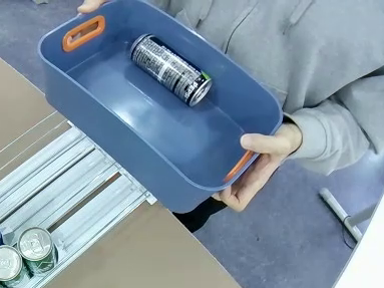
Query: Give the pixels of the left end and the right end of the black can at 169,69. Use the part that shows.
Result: 133,43 and 204,96
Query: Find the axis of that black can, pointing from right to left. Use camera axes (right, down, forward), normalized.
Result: (-0.74, -0.66, 0.15)
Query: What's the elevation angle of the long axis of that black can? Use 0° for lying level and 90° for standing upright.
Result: 1°
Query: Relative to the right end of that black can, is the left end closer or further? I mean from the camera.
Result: Further
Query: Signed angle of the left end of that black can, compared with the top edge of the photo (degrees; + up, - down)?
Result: 37
